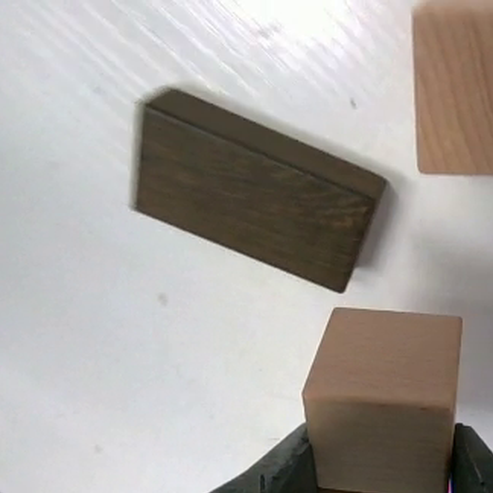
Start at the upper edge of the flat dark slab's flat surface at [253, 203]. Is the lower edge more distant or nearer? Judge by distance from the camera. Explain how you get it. Normal (right, down, forward): (-0.38, 0.46, -0.80)
Result: more distant
